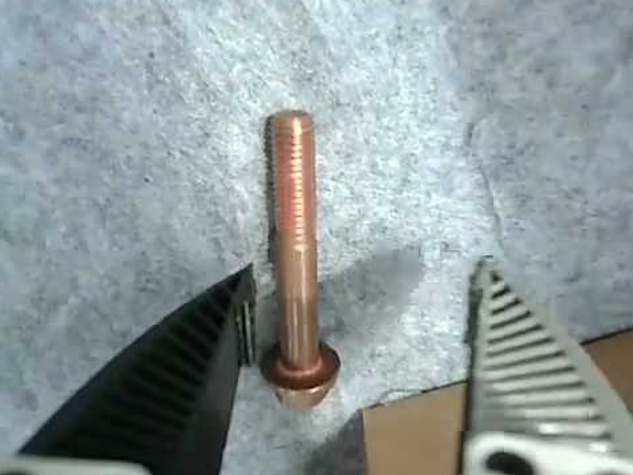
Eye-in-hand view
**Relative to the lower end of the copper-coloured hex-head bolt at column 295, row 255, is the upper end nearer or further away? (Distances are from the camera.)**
Nearer

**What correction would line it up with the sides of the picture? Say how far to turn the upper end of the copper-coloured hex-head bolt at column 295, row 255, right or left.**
Turn it right by 2°

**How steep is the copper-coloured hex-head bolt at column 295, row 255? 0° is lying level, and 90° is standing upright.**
2°

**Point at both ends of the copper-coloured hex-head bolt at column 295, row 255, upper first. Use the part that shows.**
column 290, row 110 and column 301, row 408

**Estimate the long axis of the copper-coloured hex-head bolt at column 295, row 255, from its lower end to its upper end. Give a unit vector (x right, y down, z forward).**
(-0.02, -0.88, -0.47)

